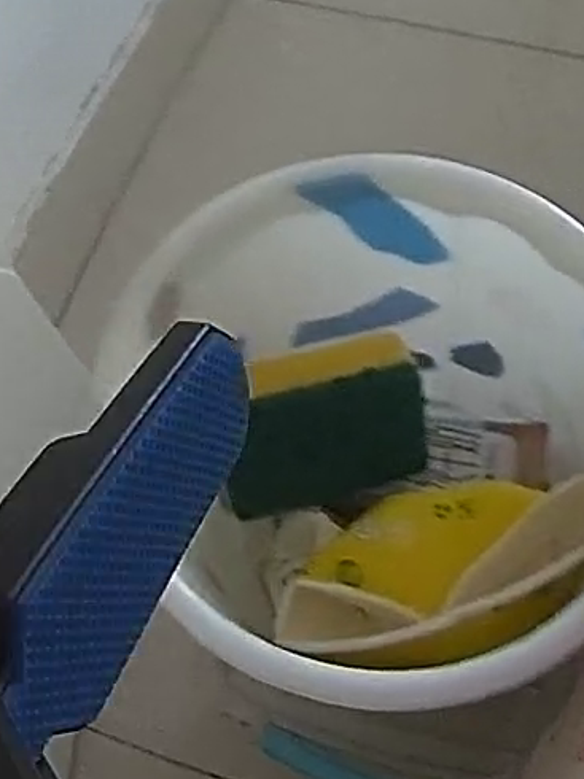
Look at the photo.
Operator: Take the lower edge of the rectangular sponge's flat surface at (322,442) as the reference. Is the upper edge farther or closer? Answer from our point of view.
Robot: Closer
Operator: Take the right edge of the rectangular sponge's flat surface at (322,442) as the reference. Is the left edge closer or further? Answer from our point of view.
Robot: Closer
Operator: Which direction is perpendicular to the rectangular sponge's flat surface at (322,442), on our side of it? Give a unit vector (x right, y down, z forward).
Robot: (0.17, 0.47, -0.86)
